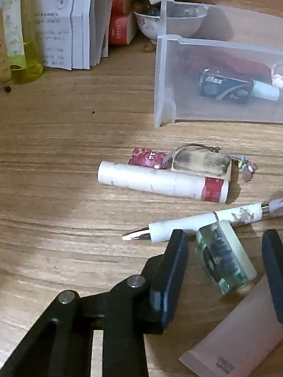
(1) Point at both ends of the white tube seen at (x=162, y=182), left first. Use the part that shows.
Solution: (x=98, y=171) and (x=227, y=192)
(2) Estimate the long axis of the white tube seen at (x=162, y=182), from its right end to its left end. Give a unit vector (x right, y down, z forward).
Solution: x=-0.96, y=-0.16, z=0.23
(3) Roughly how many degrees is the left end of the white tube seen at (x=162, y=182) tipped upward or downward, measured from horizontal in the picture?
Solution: up by 9 degrees
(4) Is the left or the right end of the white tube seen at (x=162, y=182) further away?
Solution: left
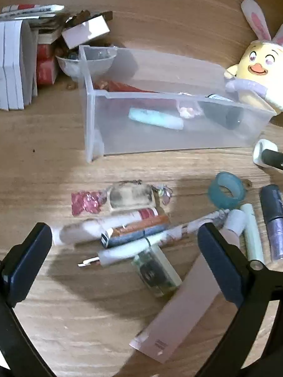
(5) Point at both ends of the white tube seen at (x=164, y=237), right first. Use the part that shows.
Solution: (x=228, y=210) and (x=98, y=258)
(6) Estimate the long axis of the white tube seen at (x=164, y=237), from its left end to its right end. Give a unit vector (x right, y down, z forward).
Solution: x=0.90, y=-0.21, z=0.38
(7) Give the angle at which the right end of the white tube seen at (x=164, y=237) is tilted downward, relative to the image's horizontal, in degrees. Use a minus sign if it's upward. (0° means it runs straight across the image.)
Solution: -20
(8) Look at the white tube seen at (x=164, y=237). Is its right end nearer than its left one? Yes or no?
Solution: no
